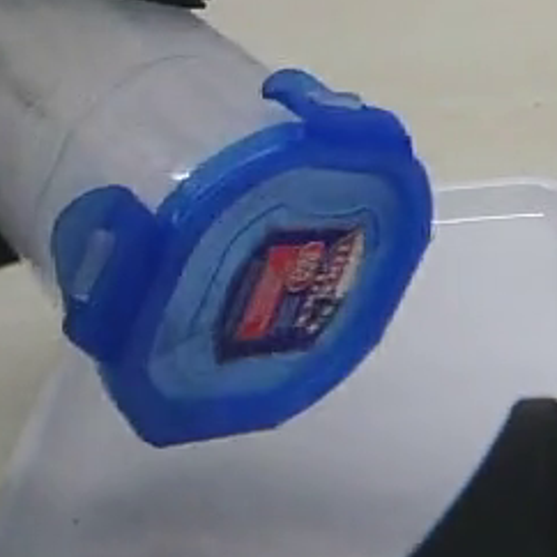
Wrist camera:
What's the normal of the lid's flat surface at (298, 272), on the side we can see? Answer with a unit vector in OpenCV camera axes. [0.47, 0.57, -0.67]
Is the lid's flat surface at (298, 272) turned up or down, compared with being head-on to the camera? down
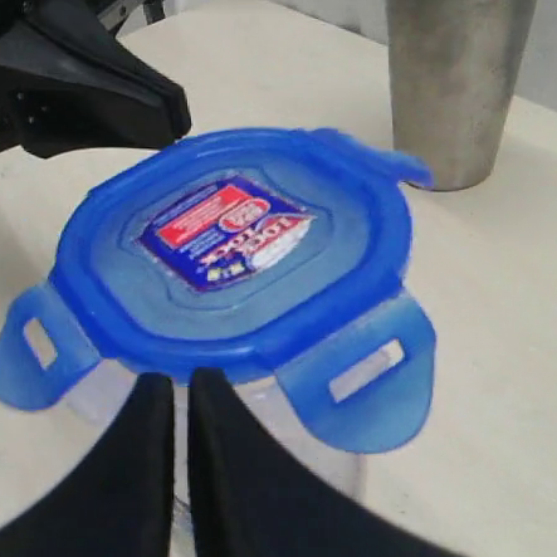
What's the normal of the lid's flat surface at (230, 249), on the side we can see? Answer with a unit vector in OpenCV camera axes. [-0.02, -0.70, -0.71]
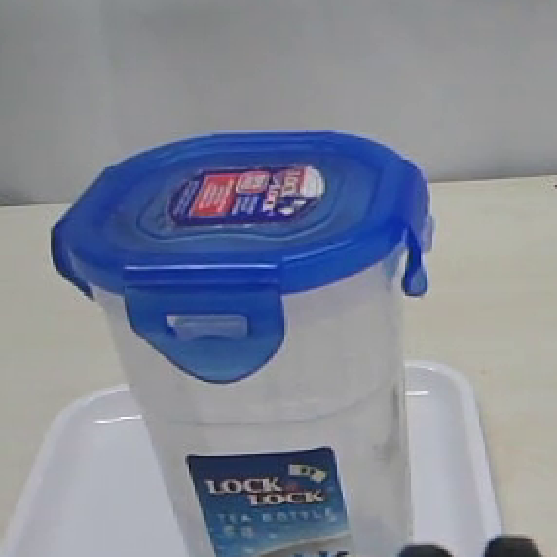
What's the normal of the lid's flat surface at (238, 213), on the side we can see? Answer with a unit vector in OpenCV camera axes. [-0.12, -0.88, -0.45]
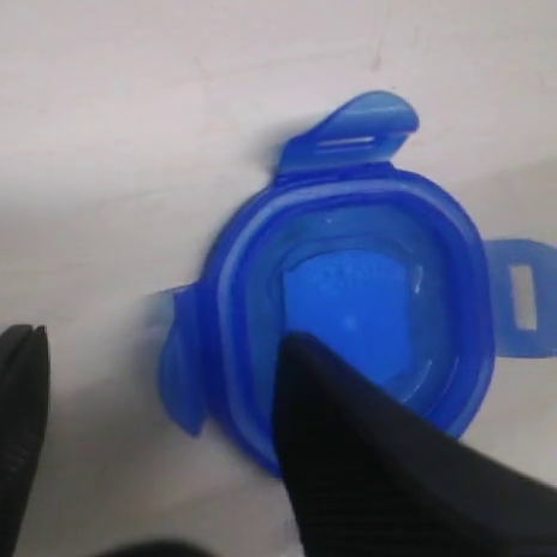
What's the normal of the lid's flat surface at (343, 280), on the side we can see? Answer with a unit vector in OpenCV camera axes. [0.43, 0.07, -0.90]
